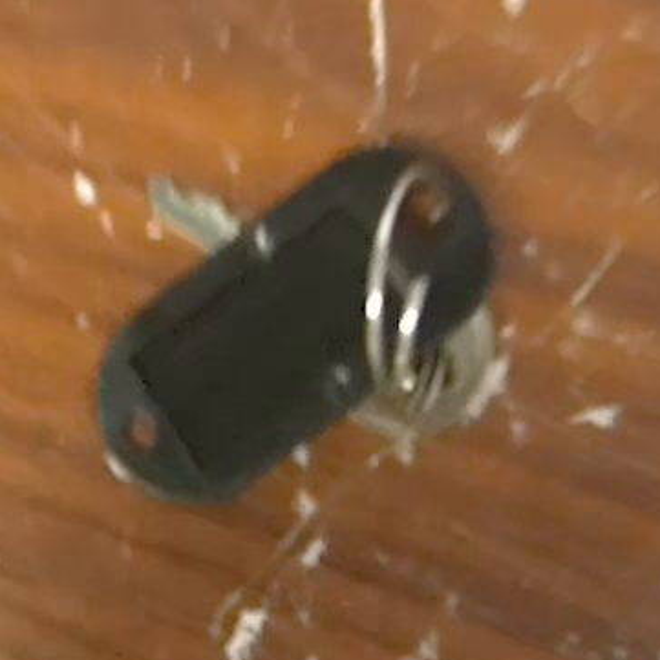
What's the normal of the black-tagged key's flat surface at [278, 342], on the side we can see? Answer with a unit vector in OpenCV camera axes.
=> [-0.04, -0.11, -0.99]
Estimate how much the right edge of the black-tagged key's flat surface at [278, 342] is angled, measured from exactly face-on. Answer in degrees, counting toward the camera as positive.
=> 5
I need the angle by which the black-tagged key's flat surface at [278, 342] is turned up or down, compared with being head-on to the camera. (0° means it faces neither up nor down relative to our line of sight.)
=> 6 deg up
